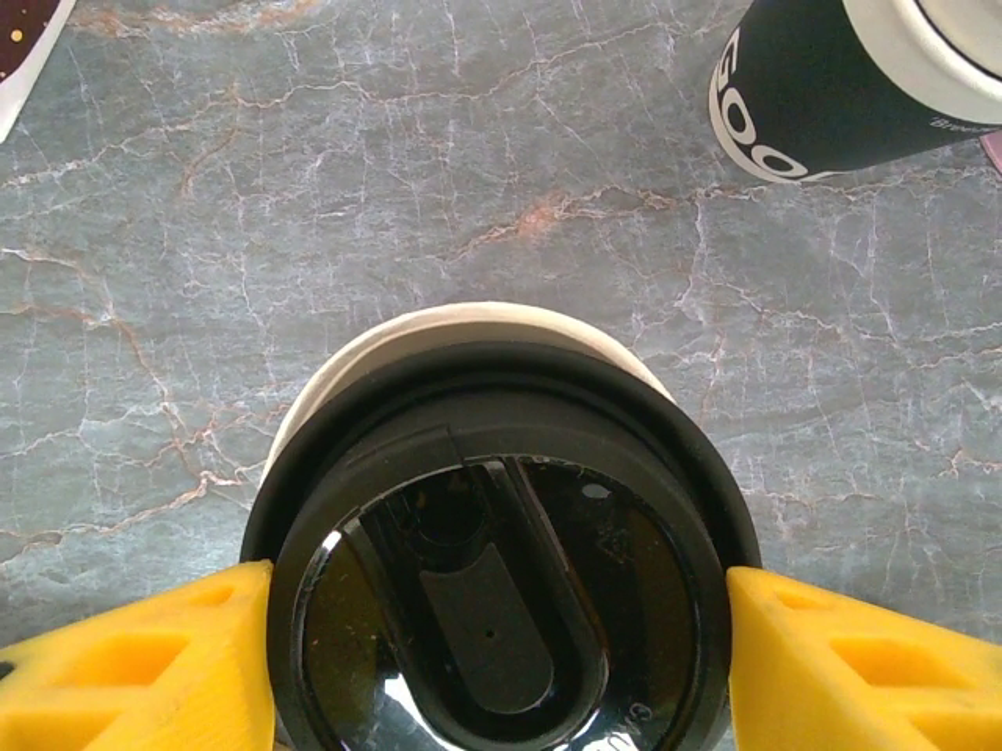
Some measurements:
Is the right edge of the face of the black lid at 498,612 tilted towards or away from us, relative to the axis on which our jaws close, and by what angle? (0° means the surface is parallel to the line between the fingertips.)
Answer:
away by 3°
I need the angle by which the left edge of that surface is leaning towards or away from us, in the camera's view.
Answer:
towards by 2°
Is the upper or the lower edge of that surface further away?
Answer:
lower
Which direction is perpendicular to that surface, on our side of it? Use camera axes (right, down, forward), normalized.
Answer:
x=0.03, y=0.13, z=-0.99
